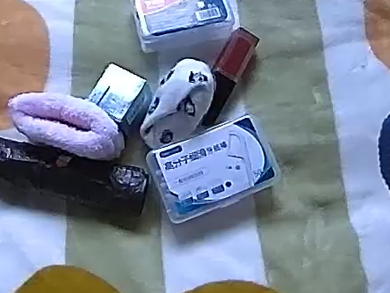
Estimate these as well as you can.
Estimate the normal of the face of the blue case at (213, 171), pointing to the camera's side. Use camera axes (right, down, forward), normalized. (0.09, -0.17, -0.98)
